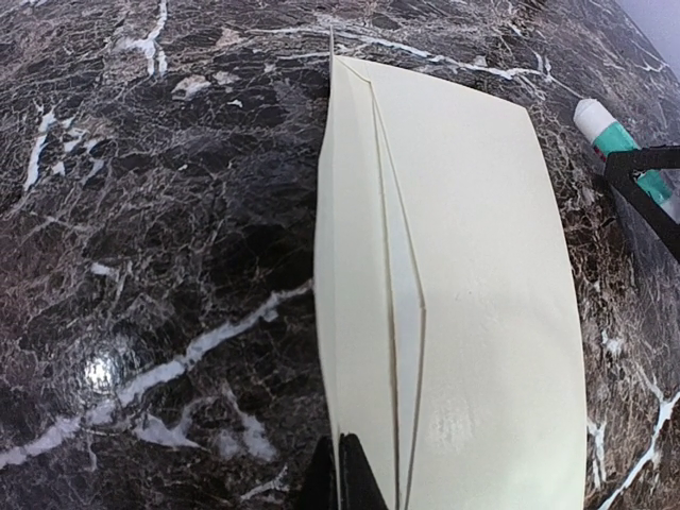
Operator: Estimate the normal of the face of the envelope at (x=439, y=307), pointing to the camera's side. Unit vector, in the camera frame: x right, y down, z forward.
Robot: (0.23, -0.32, -0.92)
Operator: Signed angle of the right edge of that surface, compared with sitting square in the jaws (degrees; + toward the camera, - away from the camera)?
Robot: -13
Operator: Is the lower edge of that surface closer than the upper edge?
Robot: yes
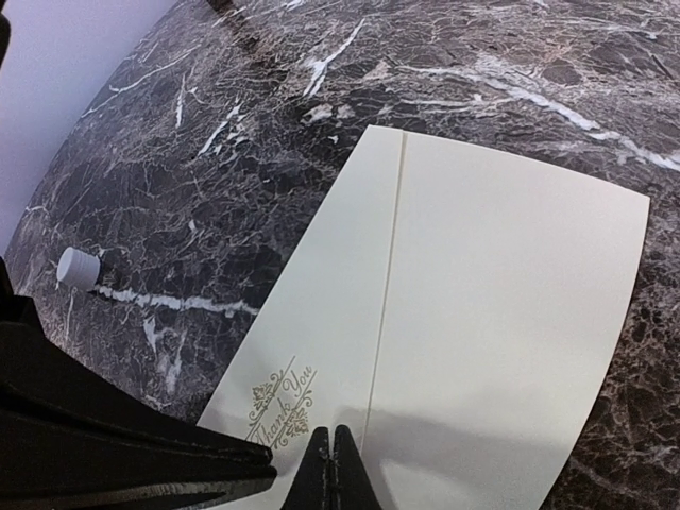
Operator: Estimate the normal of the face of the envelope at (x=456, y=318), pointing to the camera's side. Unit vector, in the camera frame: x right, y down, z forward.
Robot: (-0.41, -0.41, -0.82)
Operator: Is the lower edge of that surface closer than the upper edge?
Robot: yes
